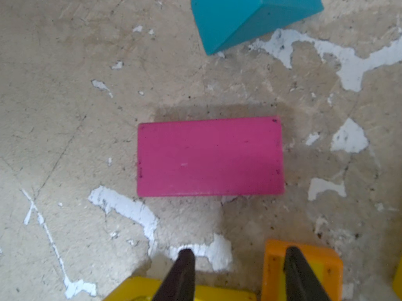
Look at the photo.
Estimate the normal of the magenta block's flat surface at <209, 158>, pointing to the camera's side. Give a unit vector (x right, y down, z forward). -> (-0.26, 0.01, -0.97)
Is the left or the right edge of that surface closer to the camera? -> The right edge.
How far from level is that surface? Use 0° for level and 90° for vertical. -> 1 deg.
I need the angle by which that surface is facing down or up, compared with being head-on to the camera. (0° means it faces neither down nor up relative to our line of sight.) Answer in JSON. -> {"direction": "down", "degrees": 2}
